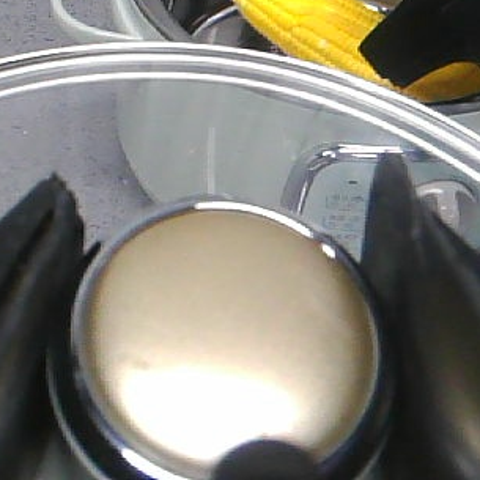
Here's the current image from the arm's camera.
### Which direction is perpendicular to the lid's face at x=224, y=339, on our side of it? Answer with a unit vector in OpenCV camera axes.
(0.08, -0.61, -0.79)

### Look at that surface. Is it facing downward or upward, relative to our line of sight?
Up

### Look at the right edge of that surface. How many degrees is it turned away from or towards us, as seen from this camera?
Away by 4°

